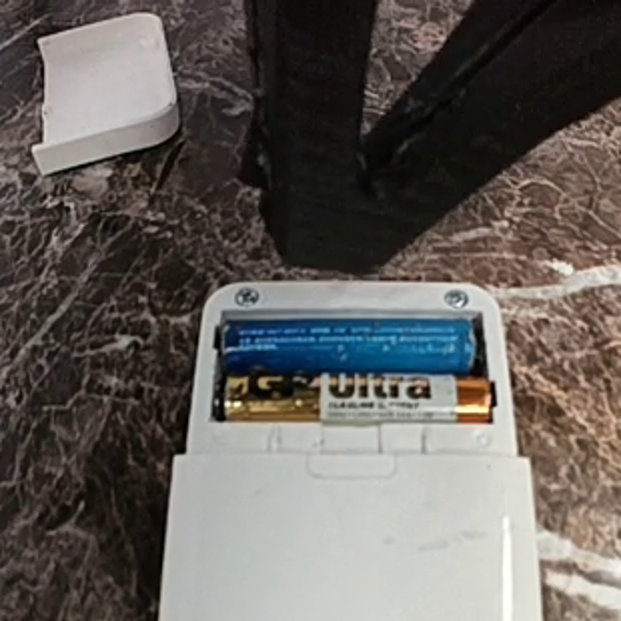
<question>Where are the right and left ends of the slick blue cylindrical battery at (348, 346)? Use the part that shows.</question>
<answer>(476, 351) and (221, 345)</answer>
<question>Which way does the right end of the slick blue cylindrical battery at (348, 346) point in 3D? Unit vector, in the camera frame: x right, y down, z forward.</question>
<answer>(1.00, 0.02, -0.05)</answer>
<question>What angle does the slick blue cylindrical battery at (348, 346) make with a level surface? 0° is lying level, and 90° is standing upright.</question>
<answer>1°</answer>
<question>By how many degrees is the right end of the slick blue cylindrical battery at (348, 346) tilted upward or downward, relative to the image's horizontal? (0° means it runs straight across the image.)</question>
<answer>1° downward</answer>
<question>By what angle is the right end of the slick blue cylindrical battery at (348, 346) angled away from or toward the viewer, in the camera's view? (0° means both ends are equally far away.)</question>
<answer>0°</answer>
